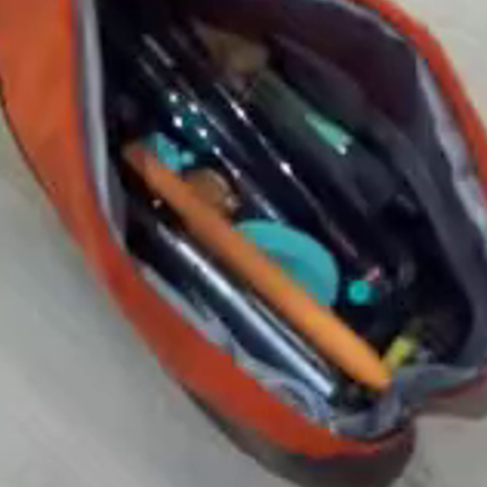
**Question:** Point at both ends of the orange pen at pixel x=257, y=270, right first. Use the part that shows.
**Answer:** x=387, y=389 and x=125, y=148

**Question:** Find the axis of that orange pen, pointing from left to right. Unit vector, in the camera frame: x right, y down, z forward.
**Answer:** x=0.68, y=0.61, z=-0.40

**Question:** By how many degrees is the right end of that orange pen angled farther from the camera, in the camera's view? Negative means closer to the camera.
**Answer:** -23

